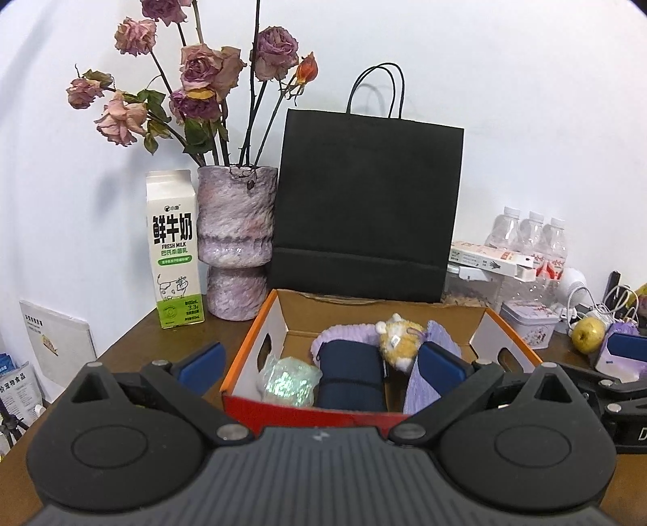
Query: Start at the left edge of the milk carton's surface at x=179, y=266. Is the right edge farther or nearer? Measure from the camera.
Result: farther
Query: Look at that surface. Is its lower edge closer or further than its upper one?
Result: further
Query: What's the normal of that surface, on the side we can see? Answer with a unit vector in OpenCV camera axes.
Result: (0.56, 0.26, -0.78)
